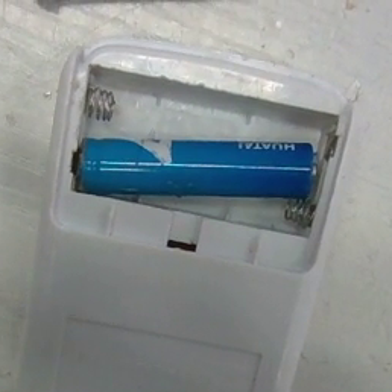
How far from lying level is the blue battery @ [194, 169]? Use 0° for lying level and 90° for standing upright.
2 deg
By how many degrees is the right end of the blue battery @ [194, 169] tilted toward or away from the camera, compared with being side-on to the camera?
away by 3 deg
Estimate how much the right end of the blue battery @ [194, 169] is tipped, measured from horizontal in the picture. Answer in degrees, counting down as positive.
2
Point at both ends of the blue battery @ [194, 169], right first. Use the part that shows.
[315, 173] and [76, 165]
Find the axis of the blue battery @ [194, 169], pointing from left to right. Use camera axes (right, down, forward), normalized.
(1.00, 0.04, 0.06)
